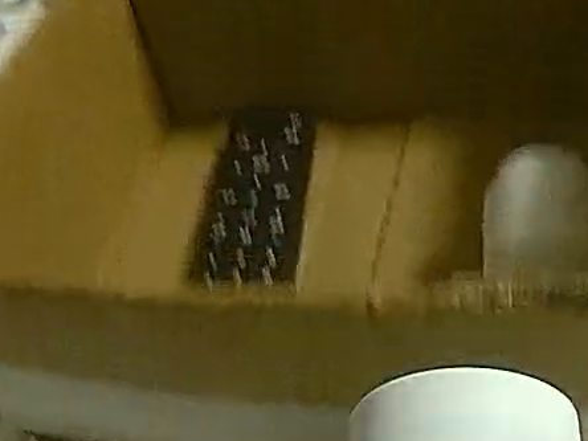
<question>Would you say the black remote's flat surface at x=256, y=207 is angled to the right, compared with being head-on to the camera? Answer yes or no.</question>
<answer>no</answer>
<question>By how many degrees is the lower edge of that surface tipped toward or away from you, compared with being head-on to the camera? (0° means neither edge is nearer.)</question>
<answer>46° toward me</answer>
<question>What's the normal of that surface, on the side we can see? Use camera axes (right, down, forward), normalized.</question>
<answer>[-0.27, -0.67, -0.69]</answer>
